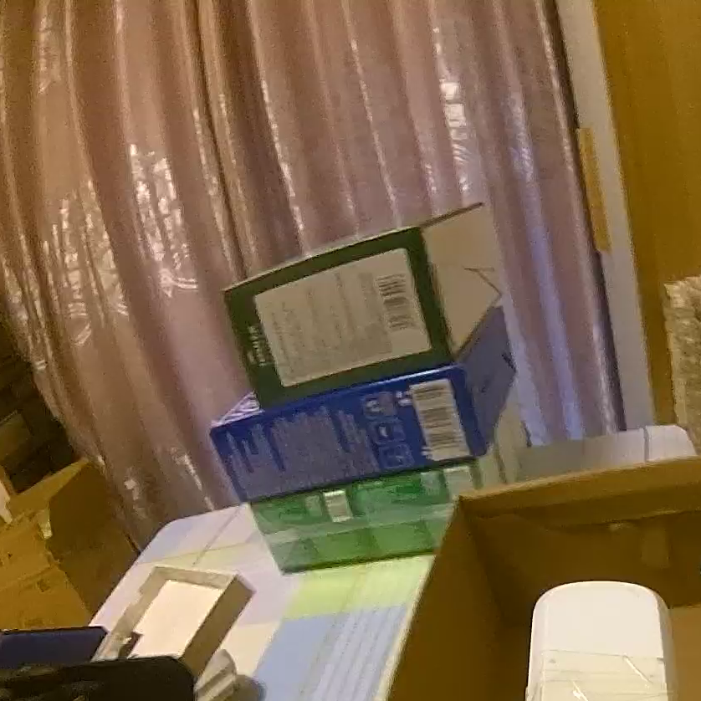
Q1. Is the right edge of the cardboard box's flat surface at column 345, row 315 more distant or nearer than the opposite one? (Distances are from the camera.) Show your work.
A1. Normal (right, down, forward): (-0.35, 0.31, -0.88)
Result: Nearer.

